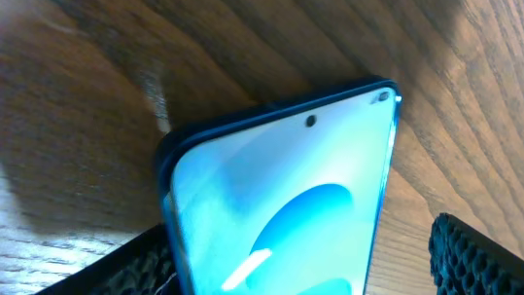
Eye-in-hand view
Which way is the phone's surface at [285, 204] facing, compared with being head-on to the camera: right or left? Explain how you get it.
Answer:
Normal (right, down, forward): [0.46, 0.41, -0.79]
Result: Right
